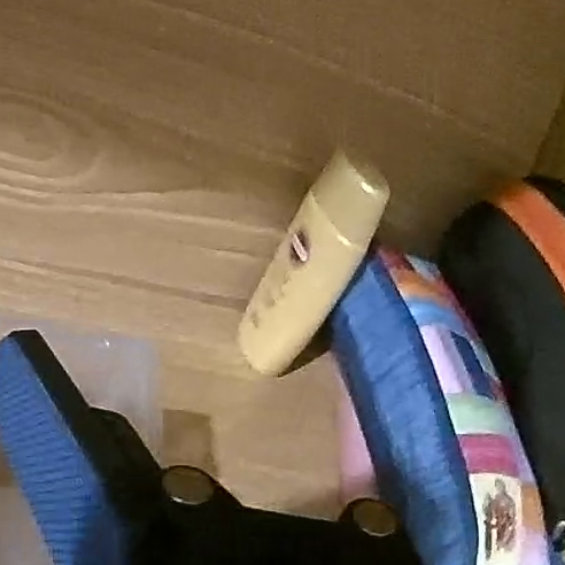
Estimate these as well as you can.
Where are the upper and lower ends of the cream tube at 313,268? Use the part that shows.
366,163 and 251,369
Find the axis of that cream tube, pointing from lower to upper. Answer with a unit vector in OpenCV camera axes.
(0.46, -0.75, -0.47)
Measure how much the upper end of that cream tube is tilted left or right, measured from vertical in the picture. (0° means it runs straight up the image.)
29 degrees right.
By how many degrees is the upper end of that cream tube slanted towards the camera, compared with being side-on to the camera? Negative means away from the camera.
26
